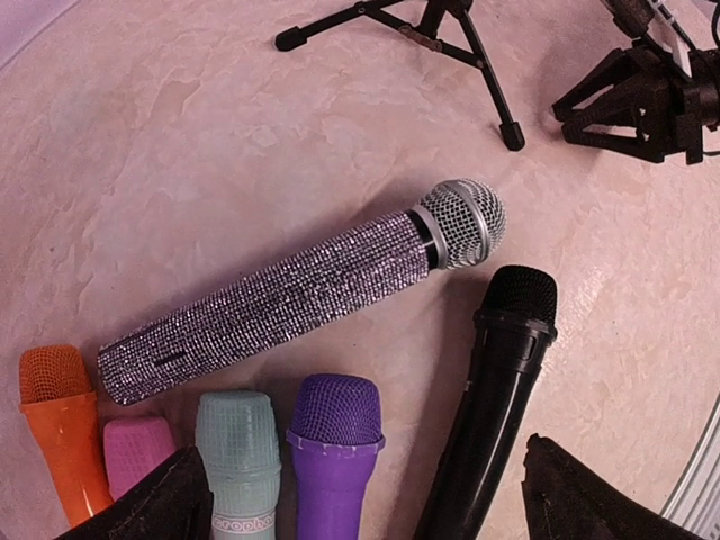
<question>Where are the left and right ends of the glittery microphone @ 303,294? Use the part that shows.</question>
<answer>104,385 and 502,204</answer>
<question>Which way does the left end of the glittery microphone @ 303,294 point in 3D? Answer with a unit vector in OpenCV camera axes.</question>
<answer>x=-0.90, y=0.41, z=-0.15</answer>
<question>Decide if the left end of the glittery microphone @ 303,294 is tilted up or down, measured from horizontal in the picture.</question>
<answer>down</answer>
